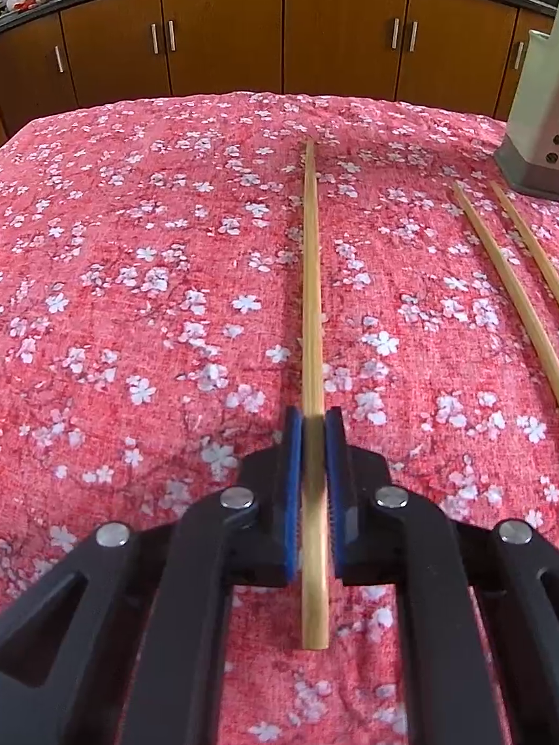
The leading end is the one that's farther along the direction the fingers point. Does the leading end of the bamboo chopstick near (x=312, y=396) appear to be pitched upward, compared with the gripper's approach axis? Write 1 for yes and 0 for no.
1
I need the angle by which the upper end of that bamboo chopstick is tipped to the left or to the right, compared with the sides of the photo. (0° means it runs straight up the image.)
1 deg left
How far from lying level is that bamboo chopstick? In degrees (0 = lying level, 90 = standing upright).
1 deg
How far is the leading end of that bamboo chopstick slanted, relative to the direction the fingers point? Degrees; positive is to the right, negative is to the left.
-1
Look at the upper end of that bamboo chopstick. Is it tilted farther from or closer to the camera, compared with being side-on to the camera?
farther
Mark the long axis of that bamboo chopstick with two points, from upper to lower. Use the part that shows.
(x=309, y=139) and (x=316, y=649)
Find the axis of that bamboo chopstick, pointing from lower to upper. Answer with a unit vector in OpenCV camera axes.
[0.04, -0.85, 0.52]
